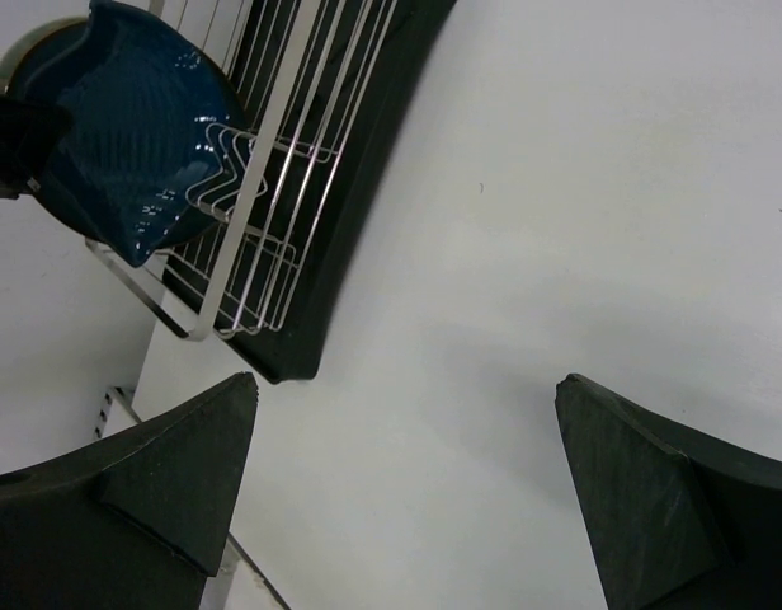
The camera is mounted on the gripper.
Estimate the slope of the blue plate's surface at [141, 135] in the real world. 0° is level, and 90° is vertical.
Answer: 66°.
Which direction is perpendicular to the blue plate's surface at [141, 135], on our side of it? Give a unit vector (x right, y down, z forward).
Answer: [0.32, 0.29, -0.90]
